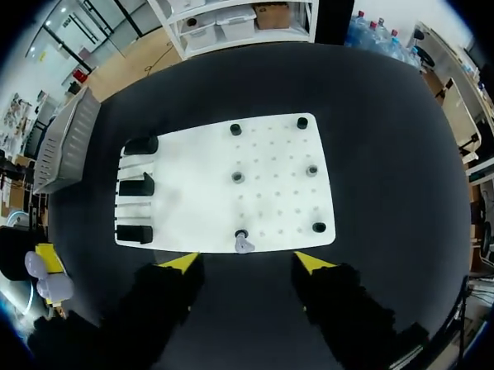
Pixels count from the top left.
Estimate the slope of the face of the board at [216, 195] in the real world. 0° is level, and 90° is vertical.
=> 1 degree
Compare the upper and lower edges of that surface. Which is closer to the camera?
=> lower
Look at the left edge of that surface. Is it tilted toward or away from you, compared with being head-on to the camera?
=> away
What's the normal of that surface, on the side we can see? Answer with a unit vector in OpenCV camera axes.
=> (-0.14, -0.22, -0.97)
